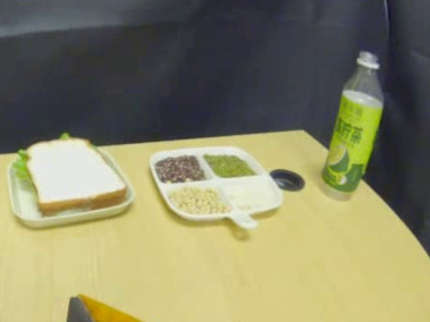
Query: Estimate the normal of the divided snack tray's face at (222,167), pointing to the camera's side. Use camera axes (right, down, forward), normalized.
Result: (0.15, -0.85, -0.50)
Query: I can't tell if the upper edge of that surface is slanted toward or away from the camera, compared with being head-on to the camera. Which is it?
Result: Away
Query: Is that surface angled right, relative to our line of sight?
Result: Yes
